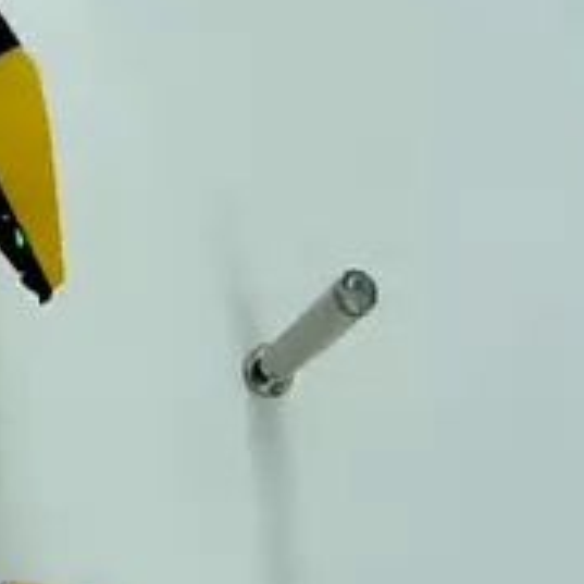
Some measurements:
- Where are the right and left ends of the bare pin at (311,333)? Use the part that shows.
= (372,278) and (248,386)
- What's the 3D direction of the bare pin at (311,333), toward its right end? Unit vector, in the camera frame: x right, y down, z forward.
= x=0.41, y=-0.42, z=-0.81
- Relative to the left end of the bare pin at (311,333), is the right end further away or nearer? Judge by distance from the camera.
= Nearer
